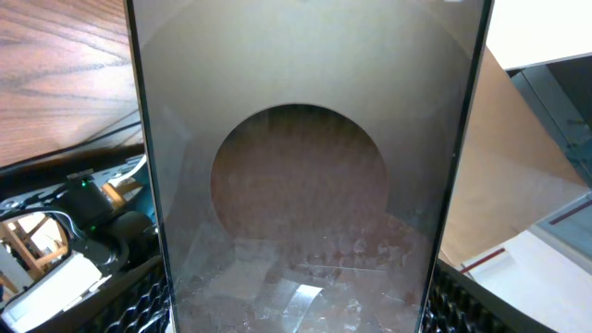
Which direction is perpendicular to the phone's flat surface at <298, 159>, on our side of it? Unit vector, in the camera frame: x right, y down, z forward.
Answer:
x=-0.01, y=0.27, z=-0.96
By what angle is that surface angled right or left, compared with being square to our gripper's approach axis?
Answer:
0 deg
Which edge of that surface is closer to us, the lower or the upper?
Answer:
upper
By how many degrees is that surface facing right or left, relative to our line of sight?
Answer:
0 deg
